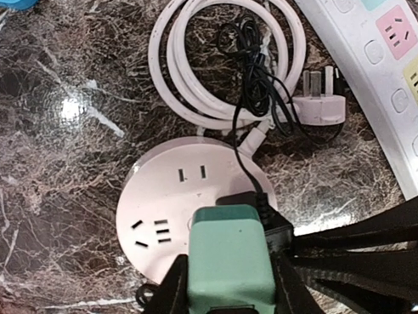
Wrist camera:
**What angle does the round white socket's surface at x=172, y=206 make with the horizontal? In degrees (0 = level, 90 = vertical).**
0 degrees

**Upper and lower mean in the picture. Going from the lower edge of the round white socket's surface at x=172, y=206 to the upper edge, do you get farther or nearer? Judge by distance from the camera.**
nearer

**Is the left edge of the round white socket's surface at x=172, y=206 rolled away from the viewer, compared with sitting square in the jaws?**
no

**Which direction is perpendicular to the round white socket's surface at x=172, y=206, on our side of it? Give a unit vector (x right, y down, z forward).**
x=0.10, y=0.17, z=-0.98

